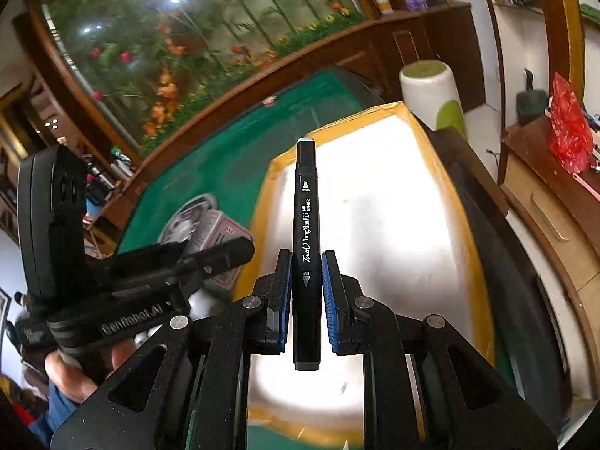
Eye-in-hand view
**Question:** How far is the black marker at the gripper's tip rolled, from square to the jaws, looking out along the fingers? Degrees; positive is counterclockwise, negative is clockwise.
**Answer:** 0

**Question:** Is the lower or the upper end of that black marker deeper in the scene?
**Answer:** upper

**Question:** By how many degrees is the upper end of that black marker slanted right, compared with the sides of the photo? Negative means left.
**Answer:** 0

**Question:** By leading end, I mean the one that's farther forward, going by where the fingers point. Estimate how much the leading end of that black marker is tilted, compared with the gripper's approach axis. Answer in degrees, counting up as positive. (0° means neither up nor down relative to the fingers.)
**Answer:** 47

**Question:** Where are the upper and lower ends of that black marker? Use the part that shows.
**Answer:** [306, 137] and [307, 370]

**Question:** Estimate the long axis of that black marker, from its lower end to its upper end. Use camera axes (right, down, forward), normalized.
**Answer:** (0.01, -0.92, 0.39)

